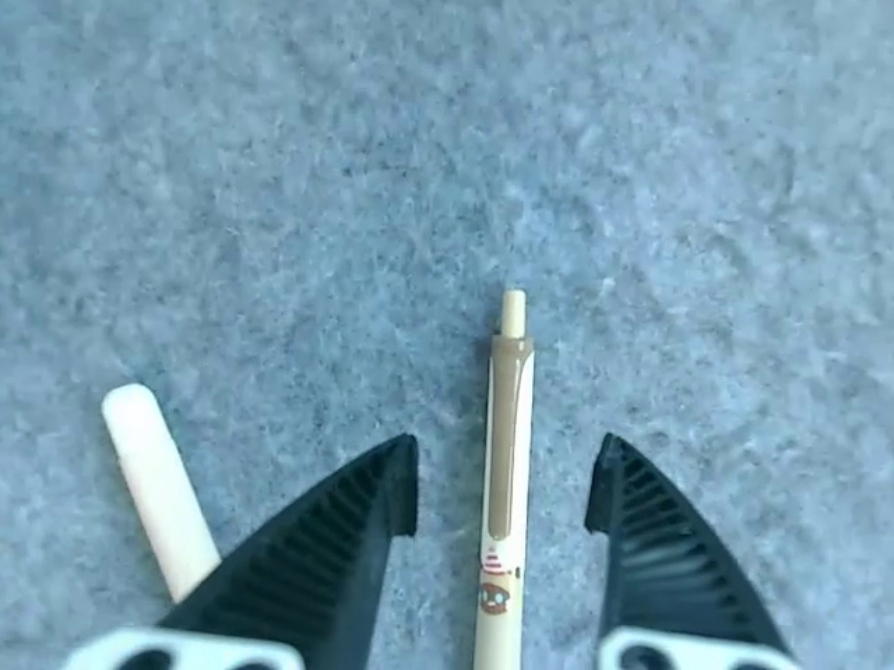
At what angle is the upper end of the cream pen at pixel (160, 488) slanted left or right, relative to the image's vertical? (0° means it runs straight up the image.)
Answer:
Left by 20 deg
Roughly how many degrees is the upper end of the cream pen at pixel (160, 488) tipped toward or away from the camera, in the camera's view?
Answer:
0 deg
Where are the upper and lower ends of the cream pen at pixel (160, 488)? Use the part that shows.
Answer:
(123, 386) and (199, 592)
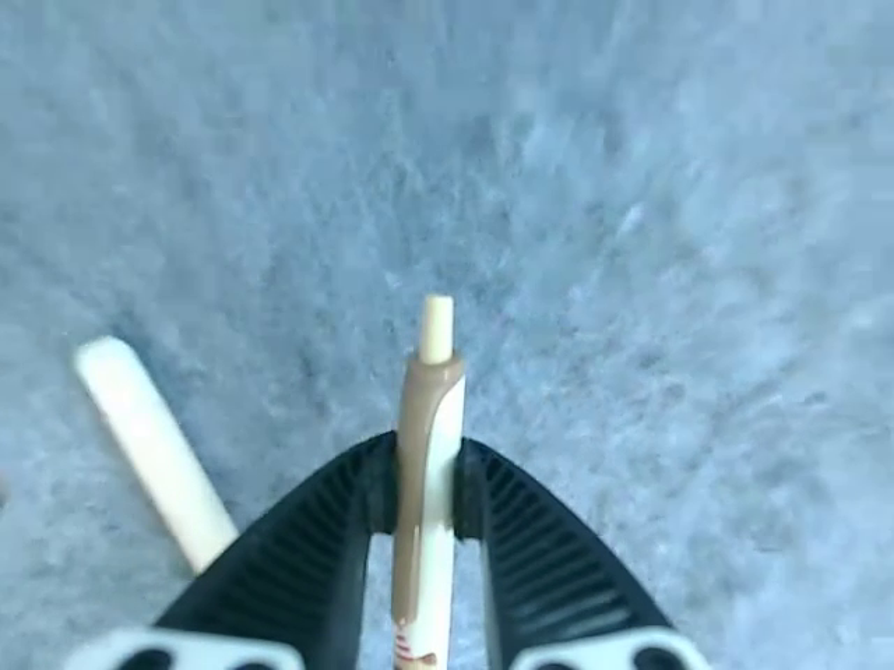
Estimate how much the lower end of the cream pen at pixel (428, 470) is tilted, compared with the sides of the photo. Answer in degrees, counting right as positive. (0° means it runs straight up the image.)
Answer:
-3
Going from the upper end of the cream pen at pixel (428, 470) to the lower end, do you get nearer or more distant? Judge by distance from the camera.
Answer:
More distant
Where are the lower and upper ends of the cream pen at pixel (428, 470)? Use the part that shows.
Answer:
(417, 669) and (437, 296)
